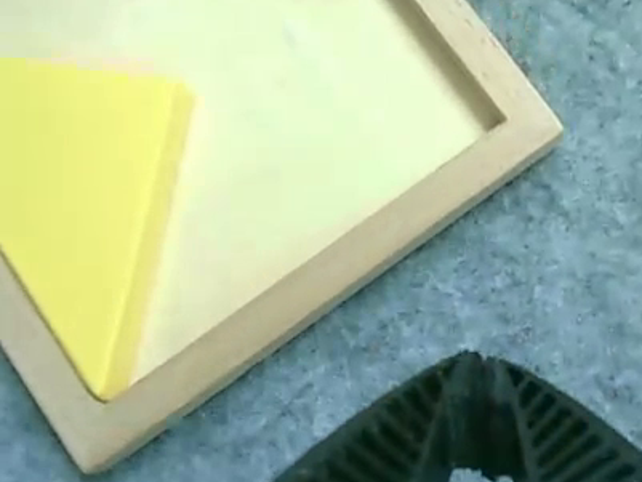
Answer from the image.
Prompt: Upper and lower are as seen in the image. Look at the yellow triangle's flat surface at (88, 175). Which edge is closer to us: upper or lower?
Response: Lower

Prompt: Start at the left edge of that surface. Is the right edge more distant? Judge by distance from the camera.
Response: No

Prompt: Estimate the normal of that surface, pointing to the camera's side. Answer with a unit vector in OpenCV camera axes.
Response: [-0.24, -0.23, -0.94]

